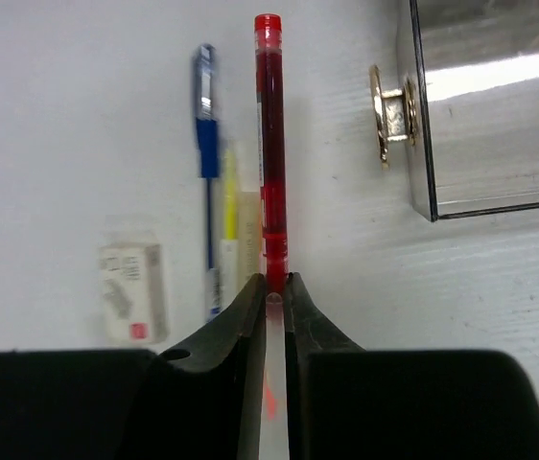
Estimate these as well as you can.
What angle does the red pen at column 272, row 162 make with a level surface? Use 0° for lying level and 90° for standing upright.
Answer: 3°
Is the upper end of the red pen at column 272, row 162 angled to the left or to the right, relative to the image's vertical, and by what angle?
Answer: 3° to the left
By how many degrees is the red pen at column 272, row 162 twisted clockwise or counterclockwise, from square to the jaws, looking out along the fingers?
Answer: 2° counterclockwise
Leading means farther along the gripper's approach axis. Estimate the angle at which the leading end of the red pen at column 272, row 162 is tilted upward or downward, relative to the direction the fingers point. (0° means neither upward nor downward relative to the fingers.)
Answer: 49° upward
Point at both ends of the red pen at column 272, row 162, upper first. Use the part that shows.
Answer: column 265, row 14 and column 278, row 293
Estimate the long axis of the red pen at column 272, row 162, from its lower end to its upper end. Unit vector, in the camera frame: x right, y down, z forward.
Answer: [-0.05, -0.99, -0.15]
